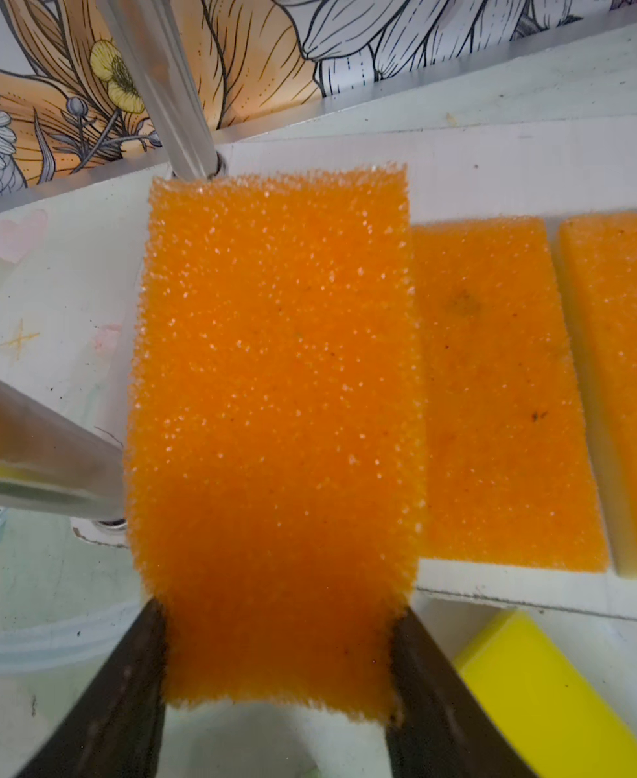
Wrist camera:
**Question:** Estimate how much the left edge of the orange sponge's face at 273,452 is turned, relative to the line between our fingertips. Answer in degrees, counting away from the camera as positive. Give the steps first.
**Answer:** Normal (right, down, forward): [0.03, -0.24, -0.97]
Line between the fingertips: [0.99, -0.01, 0.10]
Result: 4

